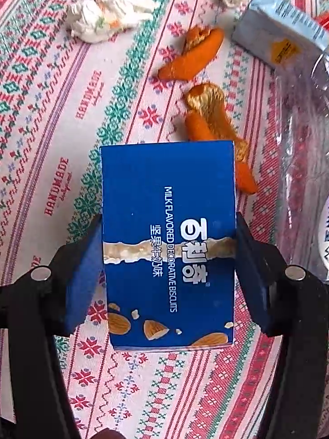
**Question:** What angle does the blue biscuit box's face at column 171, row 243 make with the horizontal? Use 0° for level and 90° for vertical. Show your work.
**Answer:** Normal (right, down, forward): (-0.01, 0.05, -1.00)
Up: (0.11, -0.03, -0.99)
Result: 8°

